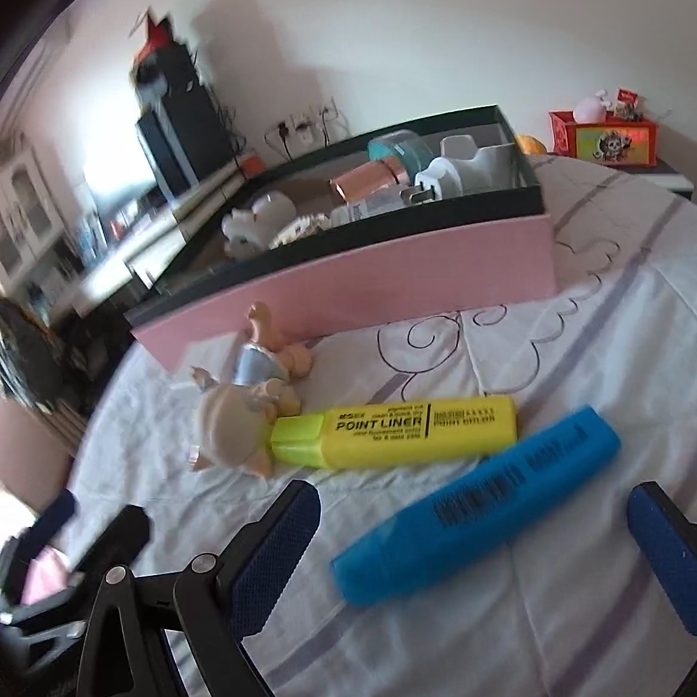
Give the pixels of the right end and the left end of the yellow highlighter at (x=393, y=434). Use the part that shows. (x=516, y=420) and (x=269, y=445)
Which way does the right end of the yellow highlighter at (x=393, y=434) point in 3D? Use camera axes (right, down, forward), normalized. x=0.89, y=-0.16, z=-0.42
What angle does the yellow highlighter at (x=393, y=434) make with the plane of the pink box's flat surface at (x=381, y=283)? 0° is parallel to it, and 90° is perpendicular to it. 1°
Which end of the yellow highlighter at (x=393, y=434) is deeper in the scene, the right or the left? Left
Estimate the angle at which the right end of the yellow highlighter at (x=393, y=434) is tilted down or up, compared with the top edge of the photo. 6° up
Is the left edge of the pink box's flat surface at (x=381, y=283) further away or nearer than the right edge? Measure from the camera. Further away
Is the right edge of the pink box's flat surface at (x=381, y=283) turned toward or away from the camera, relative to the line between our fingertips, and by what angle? 1° away
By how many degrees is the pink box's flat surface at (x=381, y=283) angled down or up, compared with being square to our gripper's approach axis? 35° down
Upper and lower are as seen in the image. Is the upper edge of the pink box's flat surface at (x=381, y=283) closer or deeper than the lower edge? Closer
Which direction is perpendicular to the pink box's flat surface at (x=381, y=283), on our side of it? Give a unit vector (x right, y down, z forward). x=-0.20, y=0.71, z=-0.67
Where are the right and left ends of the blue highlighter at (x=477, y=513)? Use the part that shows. (x=609, y=424) and (x=339, y=590)
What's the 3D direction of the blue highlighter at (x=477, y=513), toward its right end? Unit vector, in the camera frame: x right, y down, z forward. x=0.87, y=-0.49, z=-0.04
